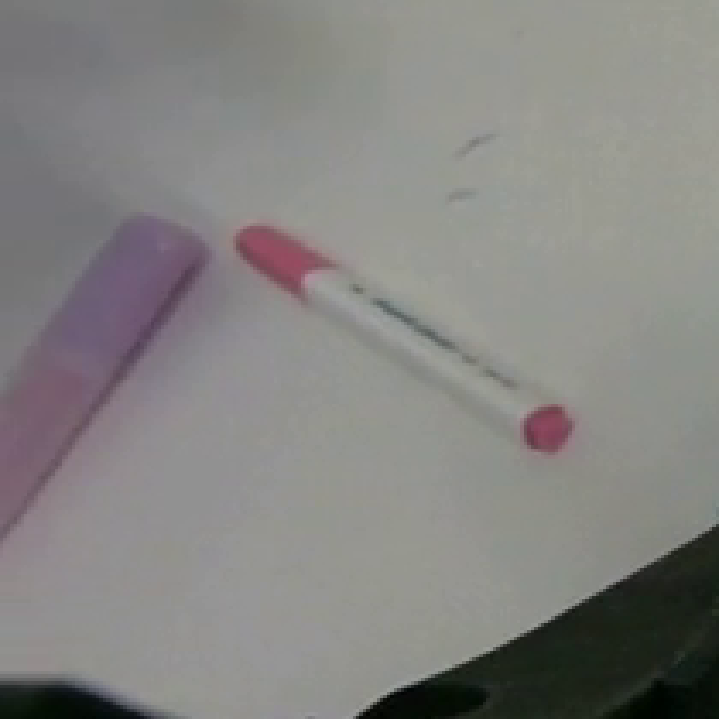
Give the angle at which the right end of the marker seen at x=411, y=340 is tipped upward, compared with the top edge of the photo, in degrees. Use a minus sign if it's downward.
-32
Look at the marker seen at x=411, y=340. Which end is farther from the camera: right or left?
left
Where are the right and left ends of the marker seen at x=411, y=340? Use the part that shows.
x=568, y=438 and x=239, y=232
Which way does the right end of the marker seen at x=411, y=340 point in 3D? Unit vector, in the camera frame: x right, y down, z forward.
(0.63, 0.46, -0.62)
